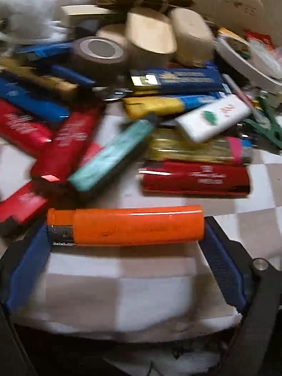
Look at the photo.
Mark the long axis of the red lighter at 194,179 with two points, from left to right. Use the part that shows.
138,173 and 250,184
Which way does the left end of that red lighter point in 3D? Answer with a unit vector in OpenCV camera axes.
(-0.98, -0.10, -0.15)
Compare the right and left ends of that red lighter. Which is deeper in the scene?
right
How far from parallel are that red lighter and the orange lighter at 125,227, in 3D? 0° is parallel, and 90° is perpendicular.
9 degrees
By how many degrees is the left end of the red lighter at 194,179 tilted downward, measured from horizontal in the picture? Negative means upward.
-6
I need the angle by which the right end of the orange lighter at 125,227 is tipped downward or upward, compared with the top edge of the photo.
up by 2 degrees
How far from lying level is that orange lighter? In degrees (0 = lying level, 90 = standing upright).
8 degrees
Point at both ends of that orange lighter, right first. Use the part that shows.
203,222 and 46,227
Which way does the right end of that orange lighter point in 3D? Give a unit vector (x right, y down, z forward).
(1.00, -0.03, 0.08)
